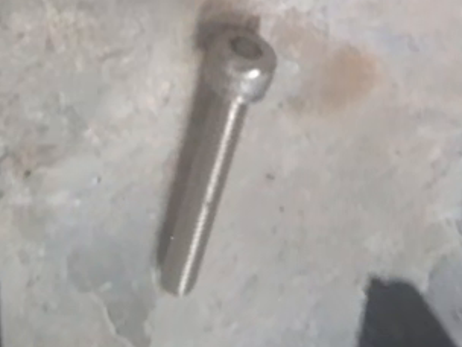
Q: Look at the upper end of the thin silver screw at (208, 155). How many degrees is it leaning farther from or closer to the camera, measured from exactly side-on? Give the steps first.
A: Ends: upper (245, 28); lower (168, 292)
Axis, lower to upper (right, down, forward): [0.26, -0.73, -0.64]
Result: Closer to the camera by 40°
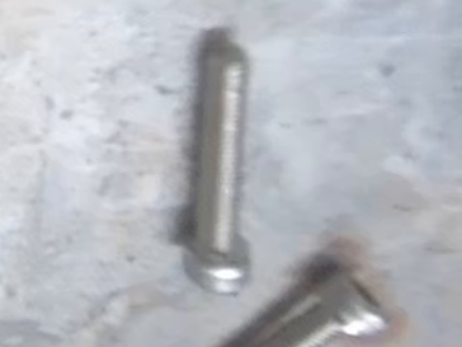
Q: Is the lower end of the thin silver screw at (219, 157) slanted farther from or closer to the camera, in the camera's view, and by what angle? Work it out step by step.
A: Ends: lower (213, 292); upper (224, 29)
Axis, upper to lower (right, down, forward): [-0.10, 0.79, 0.61]
Result: Farther from the camera by 38°
